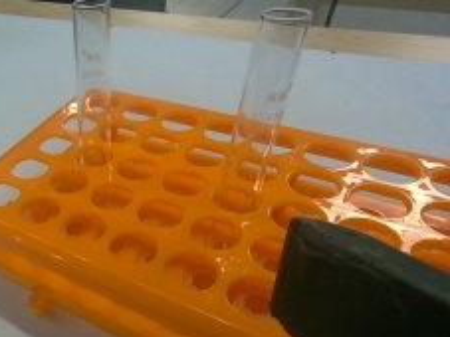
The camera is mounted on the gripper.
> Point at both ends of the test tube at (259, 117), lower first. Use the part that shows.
(236, 212) and (285, 8)
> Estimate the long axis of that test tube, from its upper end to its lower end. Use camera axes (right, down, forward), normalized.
(-0.11, 0.76, 0.64)
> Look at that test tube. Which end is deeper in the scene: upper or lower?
The lower end
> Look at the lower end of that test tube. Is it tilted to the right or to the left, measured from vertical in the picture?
To the left
